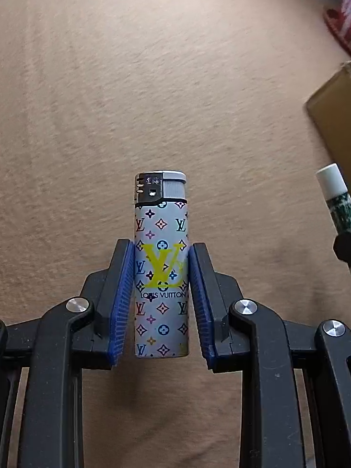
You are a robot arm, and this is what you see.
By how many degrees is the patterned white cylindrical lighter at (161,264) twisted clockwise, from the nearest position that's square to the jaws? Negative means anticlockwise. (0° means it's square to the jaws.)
-1

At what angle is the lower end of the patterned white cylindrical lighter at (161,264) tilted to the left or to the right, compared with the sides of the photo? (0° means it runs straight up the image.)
1 degree right.

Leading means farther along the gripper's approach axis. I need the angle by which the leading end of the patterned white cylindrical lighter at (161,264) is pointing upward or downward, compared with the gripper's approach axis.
52 degrees up.

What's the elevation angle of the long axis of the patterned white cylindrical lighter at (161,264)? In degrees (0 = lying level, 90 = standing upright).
3 degrees.

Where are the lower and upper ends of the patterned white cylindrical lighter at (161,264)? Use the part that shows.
(162,357) and (160,170)

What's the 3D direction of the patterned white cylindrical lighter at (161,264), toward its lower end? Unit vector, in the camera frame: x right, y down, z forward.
(0.02, 0.98, -0.18)

